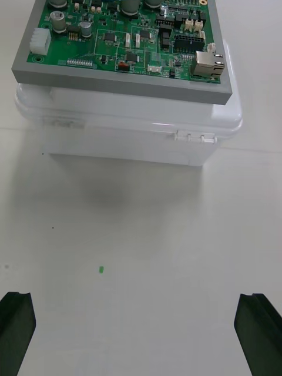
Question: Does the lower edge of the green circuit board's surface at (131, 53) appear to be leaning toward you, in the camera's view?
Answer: yep

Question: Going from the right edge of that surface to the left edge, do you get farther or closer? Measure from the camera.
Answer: closer

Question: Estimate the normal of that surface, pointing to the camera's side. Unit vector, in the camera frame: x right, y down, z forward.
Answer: (0.12, -0.39, -0.91)

